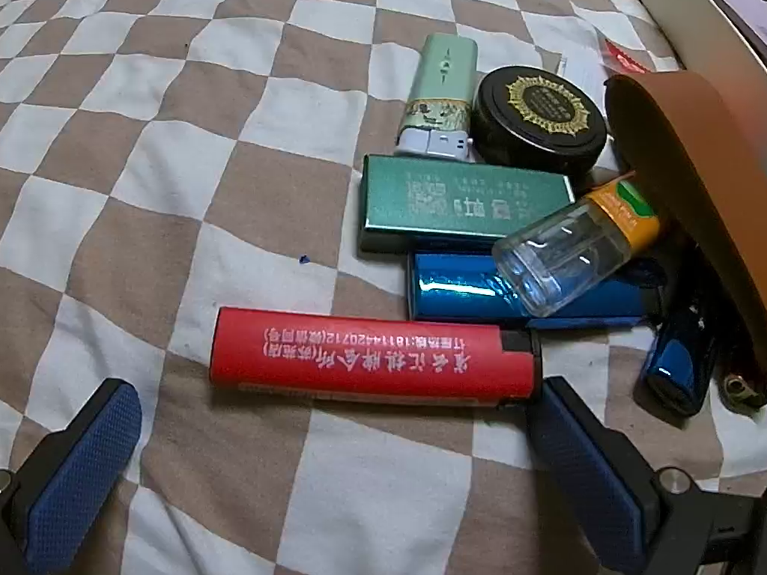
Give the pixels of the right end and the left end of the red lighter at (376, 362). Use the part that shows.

(541, 371) and (212, 343)

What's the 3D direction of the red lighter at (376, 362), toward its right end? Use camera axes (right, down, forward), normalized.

[0.99, 0.09, 0.08]

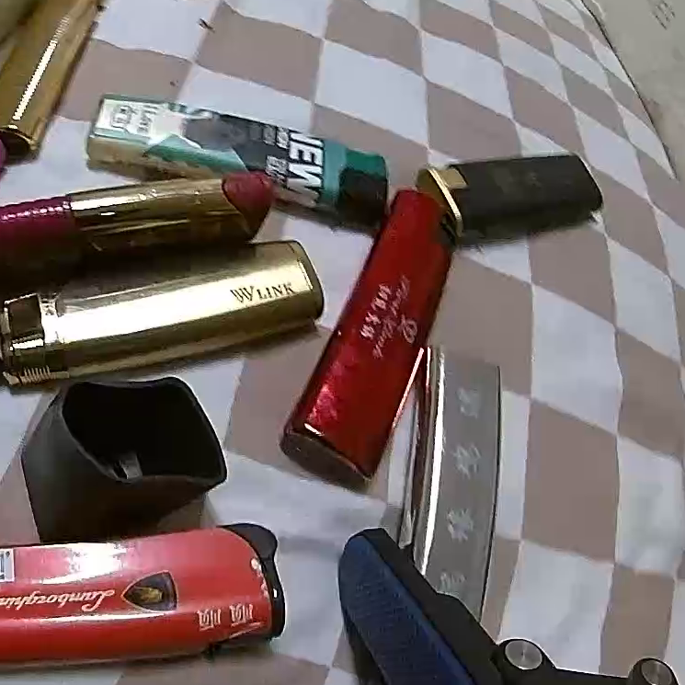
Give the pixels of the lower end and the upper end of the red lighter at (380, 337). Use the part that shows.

(321, 475) and (429, 195)

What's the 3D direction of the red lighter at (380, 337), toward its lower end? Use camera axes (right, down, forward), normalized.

[-0.35, 0.77, -0.53]

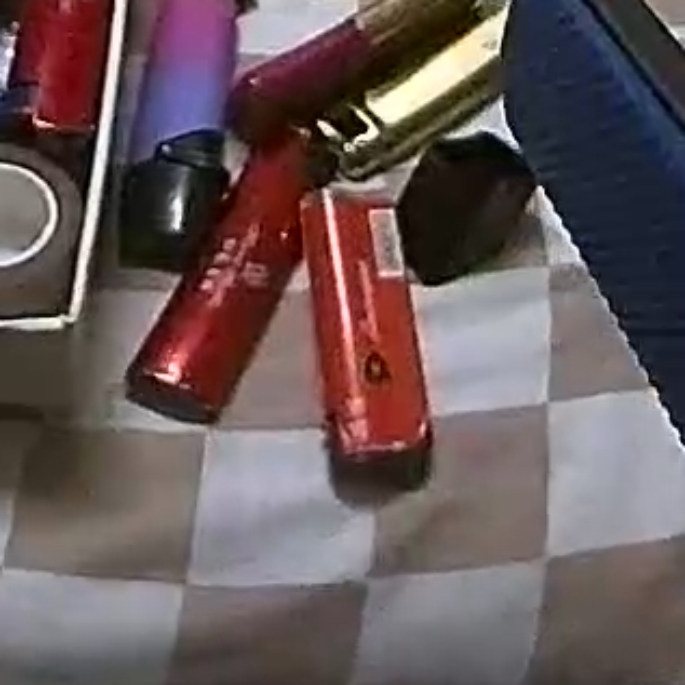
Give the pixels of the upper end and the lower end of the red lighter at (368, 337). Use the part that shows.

(346, 186) and (388, 487)

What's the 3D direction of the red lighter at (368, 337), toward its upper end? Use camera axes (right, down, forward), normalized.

[-0.14, -0.91, 0.39]

